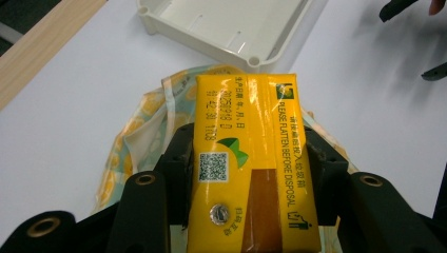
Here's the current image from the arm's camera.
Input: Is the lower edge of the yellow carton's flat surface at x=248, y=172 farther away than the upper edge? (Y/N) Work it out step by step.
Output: Normal (right, down, forward): x=0.00, y=-0.39, z=-0.92
Result: N
